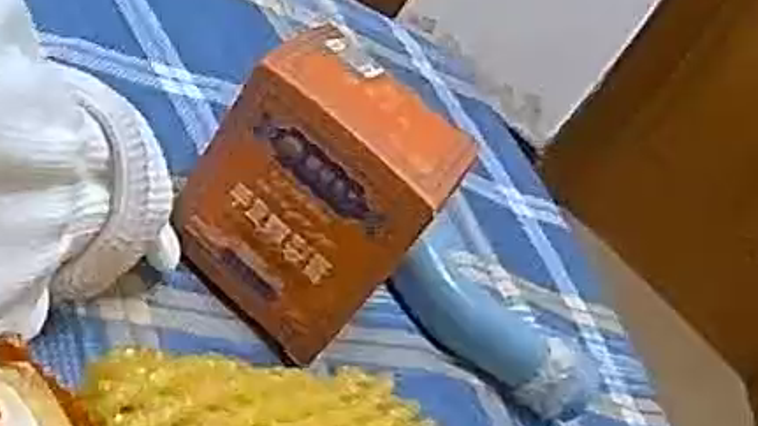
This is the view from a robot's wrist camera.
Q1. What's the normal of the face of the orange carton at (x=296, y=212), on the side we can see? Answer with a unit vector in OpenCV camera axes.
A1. [-0.27, 0.28, -0.92]

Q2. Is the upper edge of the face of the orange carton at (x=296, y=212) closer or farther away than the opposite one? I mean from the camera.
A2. Closer.

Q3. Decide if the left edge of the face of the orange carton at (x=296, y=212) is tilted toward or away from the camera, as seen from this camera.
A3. Away from the camera.

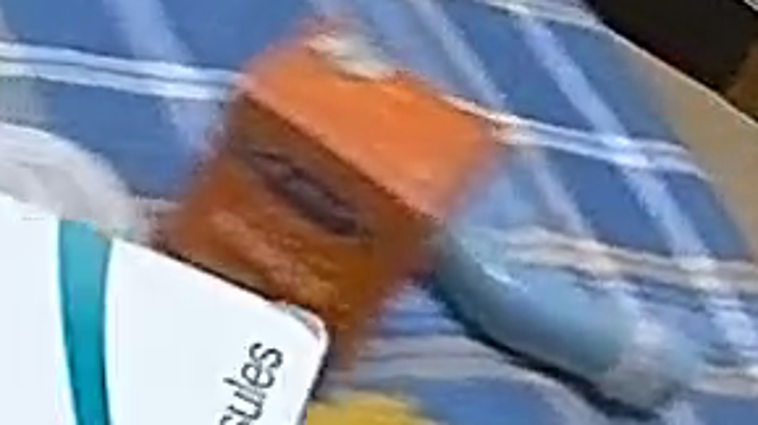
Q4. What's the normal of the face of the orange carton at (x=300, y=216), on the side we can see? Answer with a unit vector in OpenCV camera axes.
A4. [-0.34, 0.36, -0.87]

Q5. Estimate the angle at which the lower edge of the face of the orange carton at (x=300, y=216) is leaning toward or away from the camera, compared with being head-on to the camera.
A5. Away from the camera by 23°.

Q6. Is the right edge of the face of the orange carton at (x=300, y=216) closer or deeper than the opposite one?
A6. Closer.

